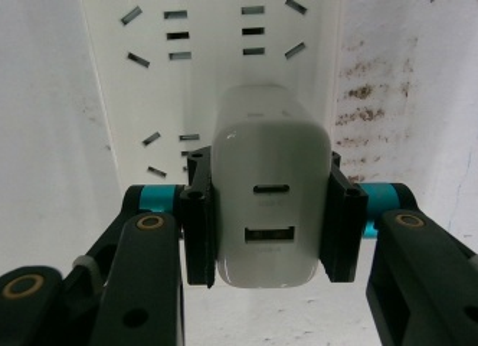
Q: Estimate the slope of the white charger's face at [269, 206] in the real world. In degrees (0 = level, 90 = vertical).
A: 2 deg.
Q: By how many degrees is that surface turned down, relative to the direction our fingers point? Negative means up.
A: 5
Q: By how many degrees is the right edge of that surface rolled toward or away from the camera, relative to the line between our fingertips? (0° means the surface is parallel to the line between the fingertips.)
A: 3 deg away.
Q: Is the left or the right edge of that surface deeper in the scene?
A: Right.
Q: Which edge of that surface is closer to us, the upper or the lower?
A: Upper.
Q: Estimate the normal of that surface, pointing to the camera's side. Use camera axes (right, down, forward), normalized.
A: (0.08, 0.38, -0.92)
